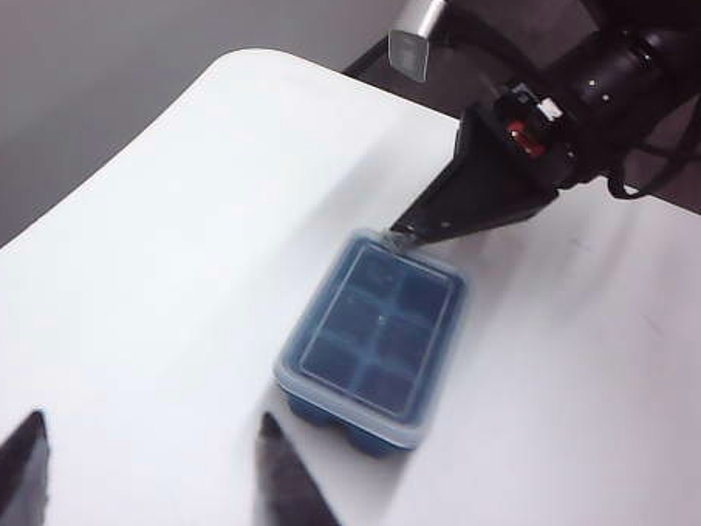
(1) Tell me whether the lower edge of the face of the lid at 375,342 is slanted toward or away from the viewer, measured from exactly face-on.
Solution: Toward the viewer.
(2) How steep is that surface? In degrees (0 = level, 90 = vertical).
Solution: 1 deg.
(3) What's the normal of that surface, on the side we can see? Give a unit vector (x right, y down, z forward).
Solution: (0.21, -0.68, -0.70)
